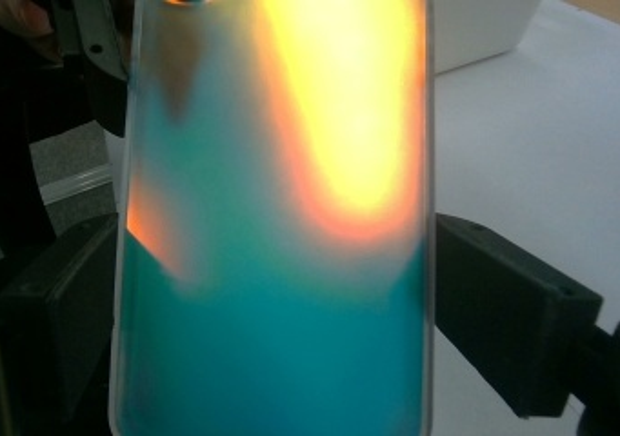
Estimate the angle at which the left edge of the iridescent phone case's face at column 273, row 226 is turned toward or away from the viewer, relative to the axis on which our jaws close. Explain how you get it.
Normal (right, down, forward): [0.18, -0.09, -0.98]
Line between the fingertips: [0.98, 0.01, 0.19]
Result: 0 deg
